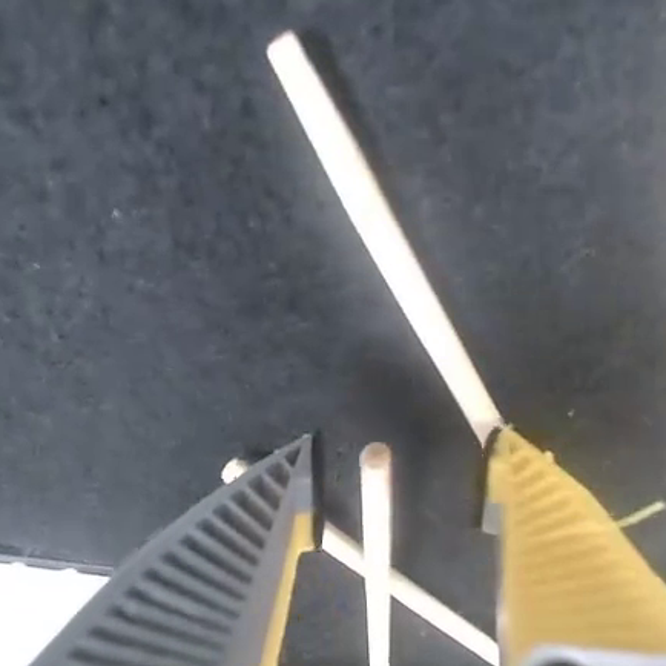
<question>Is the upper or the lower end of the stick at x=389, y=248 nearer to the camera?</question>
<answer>The upper end.</answer>
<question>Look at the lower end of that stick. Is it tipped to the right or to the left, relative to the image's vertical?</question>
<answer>To the right.</answer>
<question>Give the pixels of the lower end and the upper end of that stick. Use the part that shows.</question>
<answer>x=493, y=438 and x=276, y=39</answer>
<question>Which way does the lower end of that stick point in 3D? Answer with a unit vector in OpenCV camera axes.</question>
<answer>x=0.48, y=0.73, z=0.49</answer>
